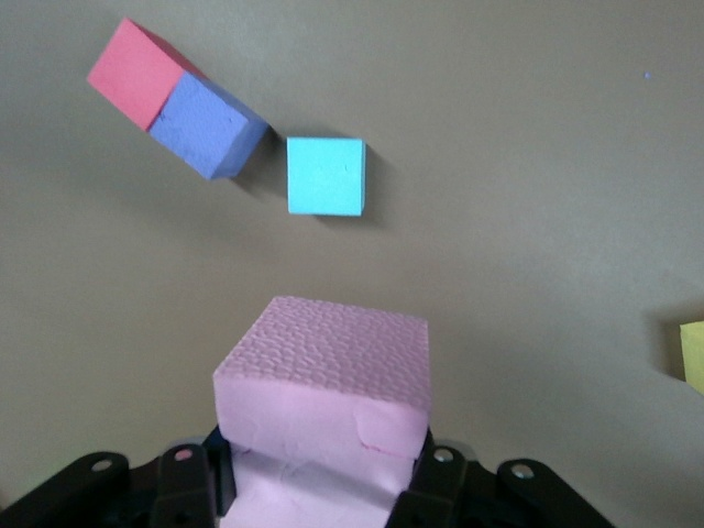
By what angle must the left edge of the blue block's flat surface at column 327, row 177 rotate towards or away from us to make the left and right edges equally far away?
Turn it 7 deg towards us
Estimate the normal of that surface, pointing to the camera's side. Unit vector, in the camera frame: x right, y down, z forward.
[-0.07, 0.23, -0.97]
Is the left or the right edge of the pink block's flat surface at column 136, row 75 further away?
Left
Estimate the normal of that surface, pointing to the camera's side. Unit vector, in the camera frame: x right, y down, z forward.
[-0.07, 0.22, -0.97]
